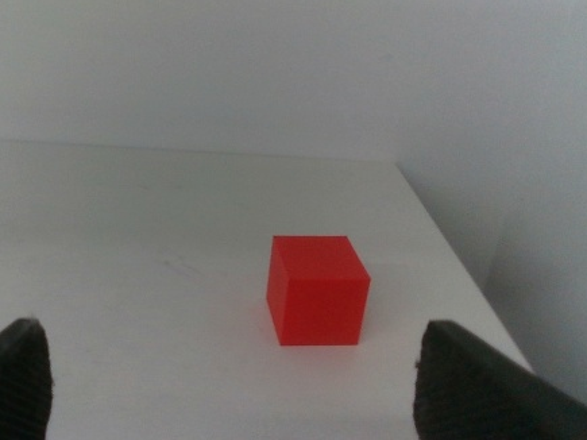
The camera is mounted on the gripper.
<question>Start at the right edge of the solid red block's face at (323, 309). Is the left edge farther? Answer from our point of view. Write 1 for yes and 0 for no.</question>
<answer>0</answer>
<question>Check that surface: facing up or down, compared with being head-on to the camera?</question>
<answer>down</answer>
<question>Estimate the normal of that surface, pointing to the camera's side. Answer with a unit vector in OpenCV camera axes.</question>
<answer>(0.20, 0.50, -0.84)</answer>
